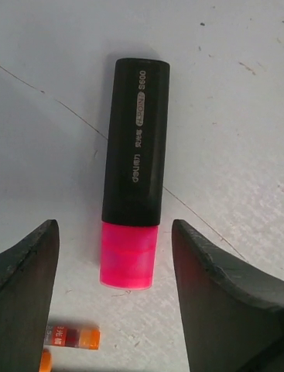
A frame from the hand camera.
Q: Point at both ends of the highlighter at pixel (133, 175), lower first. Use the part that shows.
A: (125, 289) and (142, 59)
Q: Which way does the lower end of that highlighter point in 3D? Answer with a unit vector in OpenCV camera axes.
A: [-0.08, 0.99, 0.15]
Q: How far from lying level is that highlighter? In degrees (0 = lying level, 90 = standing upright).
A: 3°
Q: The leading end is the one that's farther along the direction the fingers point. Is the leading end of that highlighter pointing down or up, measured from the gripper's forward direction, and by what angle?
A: 49° up
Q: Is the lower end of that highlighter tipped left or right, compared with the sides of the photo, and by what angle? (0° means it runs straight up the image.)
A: 4° left
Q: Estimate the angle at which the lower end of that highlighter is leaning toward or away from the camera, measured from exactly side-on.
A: 8° away
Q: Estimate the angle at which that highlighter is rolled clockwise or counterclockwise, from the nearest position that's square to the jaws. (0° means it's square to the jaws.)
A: 5° clockwise
